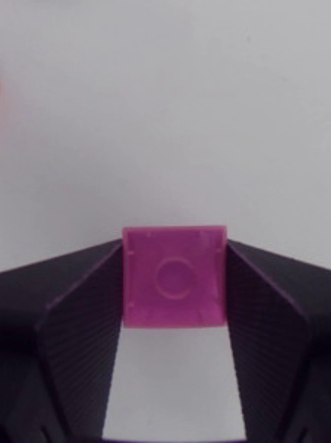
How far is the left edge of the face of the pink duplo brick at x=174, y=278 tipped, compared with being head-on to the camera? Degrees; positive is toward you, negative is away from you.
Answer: 0
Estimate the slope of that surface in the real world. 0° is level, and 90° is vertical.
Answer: 8°
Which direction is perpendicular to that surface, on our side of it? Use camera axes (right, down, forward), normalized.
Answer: (-0.02, 0.02, -1.00)
